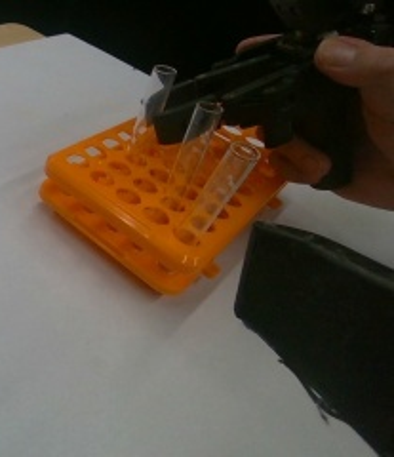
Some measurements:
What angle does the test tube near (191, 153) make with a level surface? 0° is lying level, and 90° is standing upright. 80 deg
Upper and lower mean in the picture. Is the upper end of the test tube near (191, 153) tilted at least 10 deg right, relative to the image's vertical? Yes
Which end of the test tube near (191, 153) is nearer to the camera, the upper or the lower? The upper end
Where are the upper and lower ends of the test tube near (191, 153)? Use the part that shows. (212, 101) and (171, 201)
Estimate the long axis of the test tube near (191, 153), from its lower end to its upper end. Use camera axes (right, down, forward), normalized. [0.32, -0.69, -0.65]
